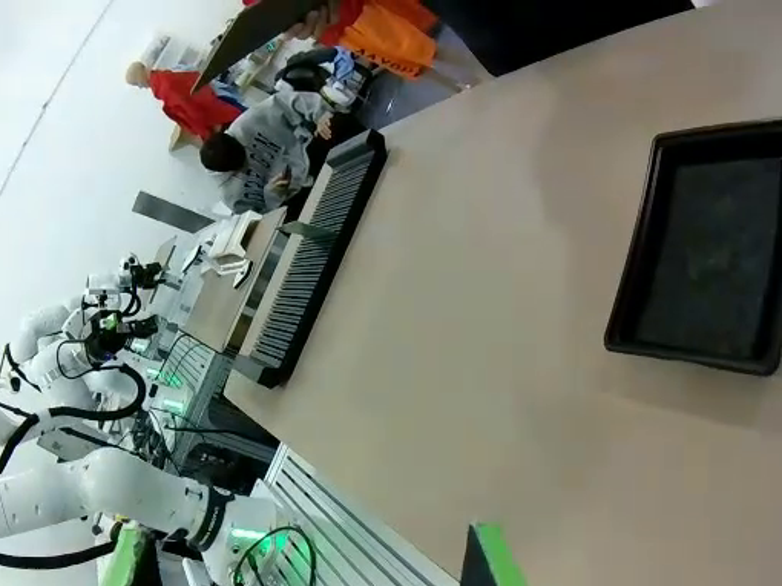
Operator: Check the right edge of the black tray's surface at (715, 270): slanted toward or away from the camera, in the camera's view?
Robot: toward the camera
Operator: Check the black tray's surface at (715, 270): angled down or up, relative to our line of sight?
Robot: up
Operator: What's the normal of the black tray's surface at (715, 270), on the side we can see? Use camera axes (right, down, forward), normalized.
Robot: x=-0.77, y=-0.45, z=-0.45
